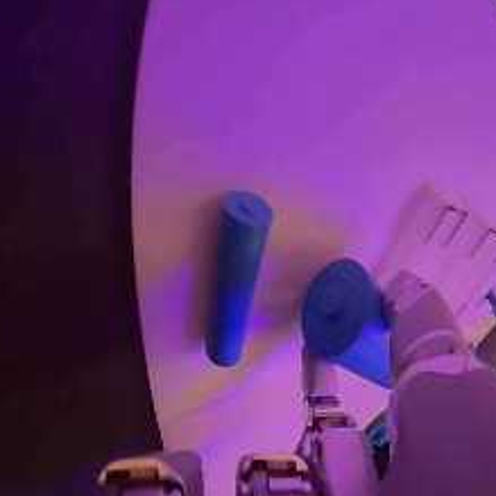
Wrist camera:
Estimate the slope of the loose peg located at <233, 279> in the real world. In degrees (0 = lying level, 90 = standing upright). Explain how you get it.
Ends: upper <251, 193>; lower <221, 366>
Axis, lower to upper (right, down, forward): (0.20, -0.82, -0.54)
Up: (0.34, 0.59, -0.73)
Result: 1°
